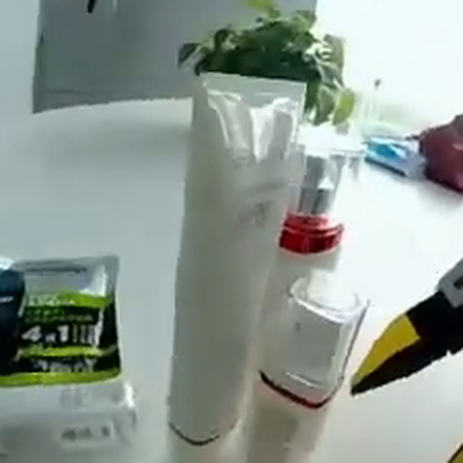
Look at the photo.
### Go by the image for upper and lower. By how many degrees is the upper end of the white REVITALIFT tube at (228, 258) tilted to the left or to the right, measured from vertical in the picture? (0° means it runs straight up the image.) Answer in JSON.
{"direction": "right", "degrees": 9}

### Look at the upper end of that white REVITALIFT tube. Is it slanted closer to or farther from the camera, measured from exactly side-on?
Closer

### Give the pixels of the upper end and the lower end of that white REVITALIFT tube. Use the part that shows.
(259, 75) and (202, 444)

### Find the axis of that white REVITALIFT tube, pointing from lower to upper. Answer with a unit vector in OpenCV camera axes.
x=0.14, y=-0.92, z=-0.37

